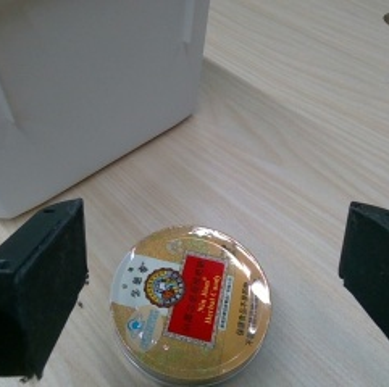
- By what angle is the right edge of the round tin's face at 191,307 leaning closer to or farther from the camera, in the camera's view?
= 4° farther
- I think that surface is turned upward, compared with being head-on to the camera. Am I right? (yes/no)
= yes
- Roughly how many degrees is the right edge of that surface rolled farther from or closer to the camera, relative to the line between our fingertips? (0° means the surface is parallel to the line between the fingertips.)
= 1° farther
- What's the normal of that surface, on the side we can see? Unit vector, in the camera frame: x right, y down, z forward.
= (0.07, -0.62, -0.78)
